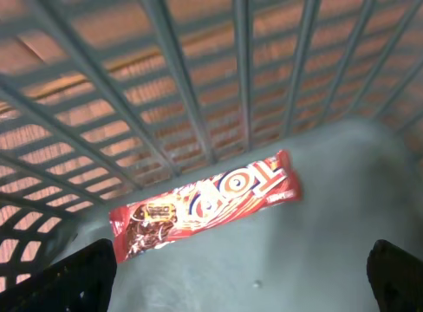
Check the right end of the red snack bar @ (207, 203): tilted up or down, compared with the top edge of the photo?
up
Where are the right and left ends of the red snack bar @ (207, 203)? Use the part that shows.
(294, 170) and (110, 240)
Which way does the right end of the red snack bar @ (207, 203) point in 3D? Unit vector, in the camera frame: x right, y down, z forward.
[0.94, -0.34, 0.00]
